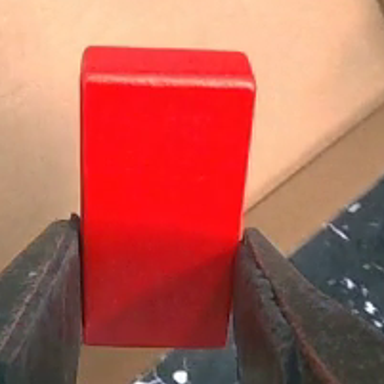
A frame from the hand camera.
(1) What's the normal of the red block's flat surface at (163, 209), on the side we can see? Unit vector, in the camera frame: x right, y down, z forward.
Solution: (0.06, 0.52, -0.85)
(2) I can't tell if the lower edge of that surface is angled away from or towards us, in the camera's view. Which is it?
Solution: Away from us.
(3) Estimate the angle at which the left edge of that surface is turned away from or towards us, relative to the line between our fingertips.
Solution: 2 degrees towards us.
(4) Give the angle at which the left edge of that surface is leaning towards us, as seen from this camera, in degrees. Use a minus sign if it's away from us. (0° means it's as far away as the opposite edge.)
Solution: 2
